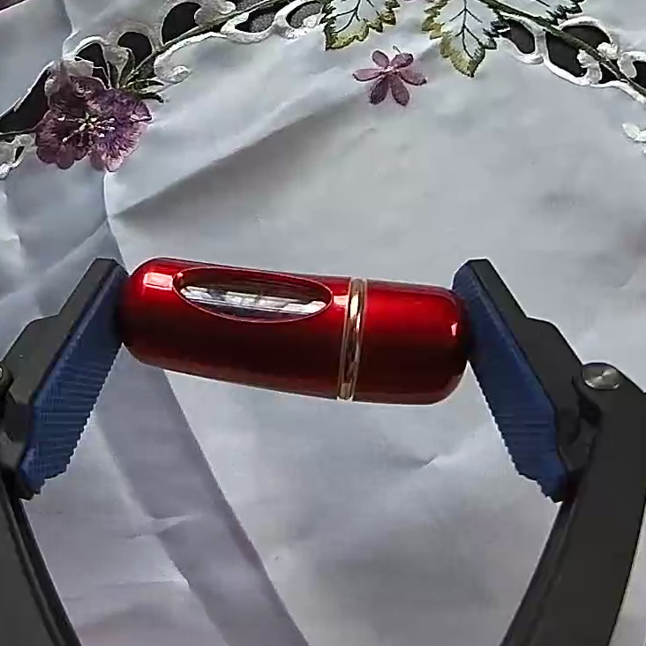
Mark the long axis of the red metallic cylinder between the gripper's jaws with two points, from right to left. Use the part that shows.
(467, 355) and (119, 300)
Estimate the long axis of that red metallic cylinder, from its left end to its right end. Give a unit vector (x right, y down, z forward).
[0.99, 0.15, -0.01]
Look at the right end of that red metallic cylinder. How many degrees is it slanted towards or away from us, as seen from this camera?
Towards us by 4°
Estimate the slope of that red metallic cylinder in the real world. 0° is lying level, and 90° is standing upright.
9°
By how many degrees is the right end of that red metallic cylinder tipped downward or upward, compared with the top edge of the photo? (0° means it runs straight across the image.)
Downward by 9°
